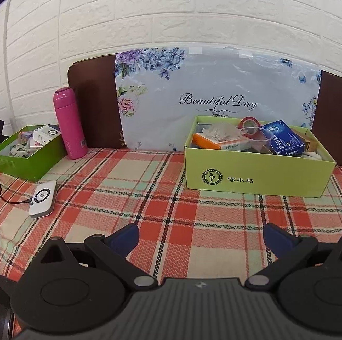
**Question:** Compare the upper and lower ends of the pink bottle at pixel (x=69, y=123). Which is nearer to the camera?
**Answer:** upper

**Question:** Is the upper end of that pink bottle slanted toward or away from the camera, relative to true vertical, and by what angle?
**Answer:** away by 1 deg

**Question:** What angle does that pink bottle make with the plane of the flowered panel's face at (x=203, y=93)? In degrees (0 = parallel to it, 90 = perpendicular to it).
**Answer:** 2 deg

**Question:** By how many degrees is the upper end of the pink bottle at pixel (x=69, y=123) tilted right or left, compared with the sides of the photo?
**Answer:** left by 14 deg

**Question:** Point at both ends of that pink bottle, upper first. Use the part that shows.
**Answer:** (x=62, y=87) and (x=79, y=158)

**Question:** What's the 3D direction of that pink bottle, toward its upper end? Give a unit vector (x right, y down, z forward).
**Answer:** x=-0.07, y=-0.82, z=-0.57

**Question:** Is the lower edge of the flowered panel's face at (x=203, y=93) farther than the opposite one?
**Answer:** yes

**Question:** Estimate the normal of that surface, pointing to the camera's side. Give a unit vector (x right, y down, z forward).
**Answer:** x=-0.20, y=0.54, z=-0.82

